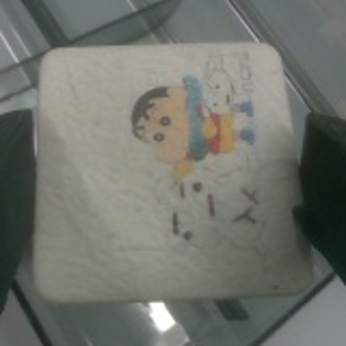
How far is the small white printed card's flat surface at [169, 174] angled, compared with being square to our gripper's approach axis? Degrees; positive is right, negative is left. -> -1
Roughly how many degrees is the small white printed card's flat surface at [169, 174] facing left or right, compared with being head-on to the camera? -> right by 5°
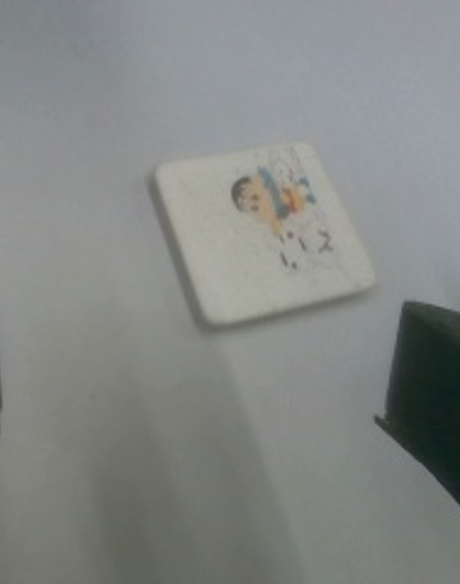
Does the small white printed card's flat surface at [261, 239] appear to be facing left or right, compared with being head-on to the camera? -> right
